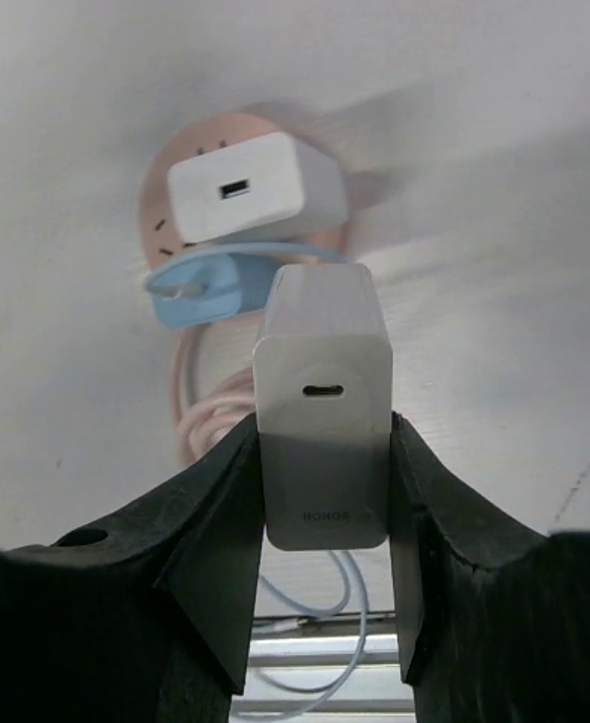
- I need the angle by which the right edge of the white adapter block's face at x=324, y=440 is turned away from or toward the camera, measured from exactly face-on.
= toward the camera by 1 degree
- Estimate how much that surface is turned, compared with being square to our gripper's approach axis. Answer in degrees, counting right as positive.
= 2
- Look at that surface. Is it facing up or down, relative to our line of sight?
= down
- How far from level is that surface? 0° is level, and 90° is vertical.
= 23 degrees
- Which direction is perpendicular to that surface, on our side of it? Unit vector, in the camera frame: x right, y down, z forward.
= [-0.07, 0.40, -0.92]
